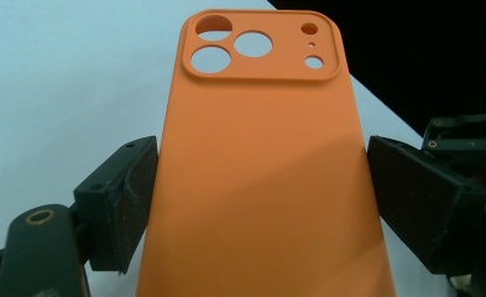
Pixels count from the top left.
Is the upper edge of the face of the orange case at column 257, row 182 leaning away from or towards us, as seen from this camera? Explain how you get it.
Normal (right, down, forward): [0.04, -0.39, -0.92]
Result: Away.
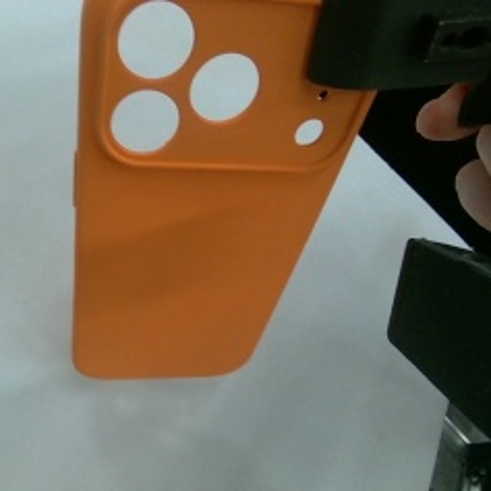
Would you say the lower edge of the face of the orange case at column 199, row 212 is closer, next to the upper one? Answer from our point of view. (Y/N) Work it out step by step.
Normal (right, down, forward): [0.28, 0.69, -0.67]
Result: N
